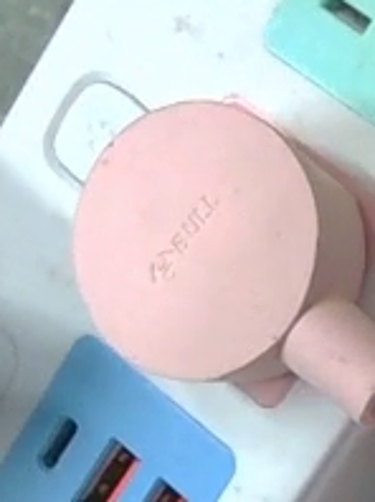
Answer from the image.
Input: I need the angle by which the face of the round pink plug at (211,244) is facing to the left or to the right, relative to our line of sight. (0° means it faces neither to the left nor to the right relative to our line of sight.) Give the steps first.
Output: Normal (right, down, forward): [-0.50, -0.14, -0.86]
Result: left by 29 deg
